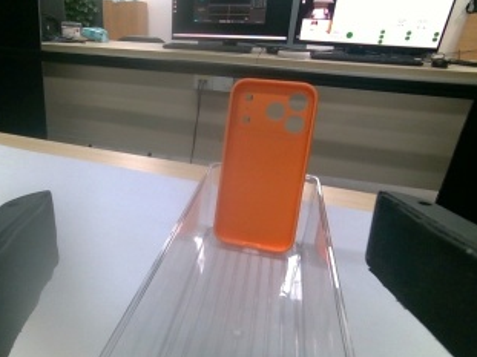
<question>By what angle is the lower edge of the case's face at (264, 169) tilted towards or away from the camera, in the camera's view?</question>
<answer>away by 3°</answer>
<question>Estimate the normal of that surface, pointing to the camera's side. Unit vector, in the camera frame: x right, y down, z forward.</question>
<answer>[-0.07, 0.09, -0.99]</answer>
